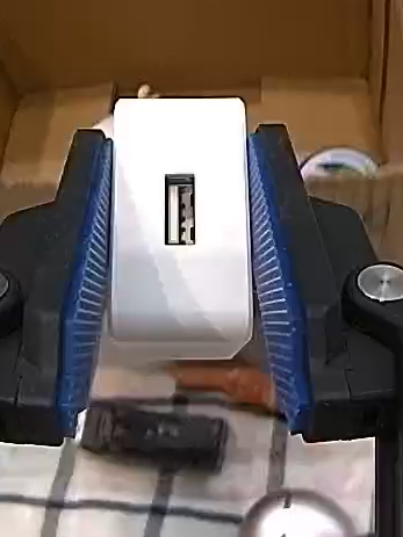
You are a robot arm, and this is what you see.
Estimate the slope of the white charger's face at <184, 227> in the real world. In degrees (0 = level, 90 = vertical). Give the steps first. Normal (right, down, forward): x=0.09, y=-0.05, z=-0.99
Up: x=-0.17, y=-0.35, z=-0.92
Result: 23 degrees
